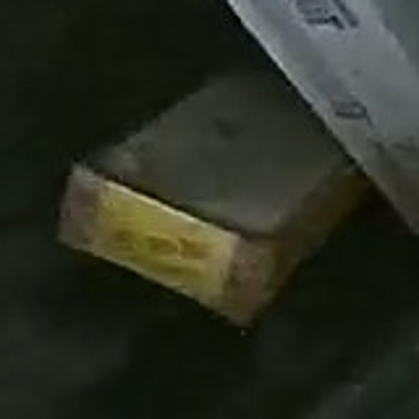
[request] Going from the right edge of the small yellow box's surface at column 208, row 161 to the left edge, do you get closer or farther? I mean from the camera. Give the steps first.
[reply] Normal (right, down, forward): [0.21, -0.77, -0.60]
Result: closer
